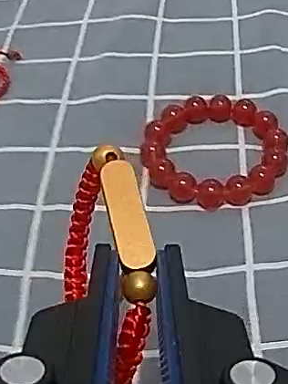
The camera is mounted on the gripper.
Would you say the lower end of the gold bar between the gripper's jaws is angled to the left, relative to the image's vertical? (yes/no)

no

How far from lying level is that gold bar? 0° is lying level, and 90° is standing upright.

7 degrees

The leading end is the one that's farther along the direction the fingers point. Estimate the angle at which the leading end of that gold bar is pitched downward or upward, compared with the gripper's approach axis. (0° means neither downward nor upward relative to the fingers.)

25 degrees up

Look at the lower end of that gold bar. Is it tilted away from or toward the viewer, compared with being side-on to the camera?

toward

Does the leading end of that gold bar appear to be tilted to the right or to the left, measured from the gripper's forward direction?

left

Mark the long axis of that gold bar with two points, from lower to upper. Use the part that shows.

(141, 272) and (112, 160)

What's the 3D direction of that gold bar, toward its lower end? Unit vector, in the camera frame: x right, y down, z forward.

x=0.21, y=0.71, z=-0.67

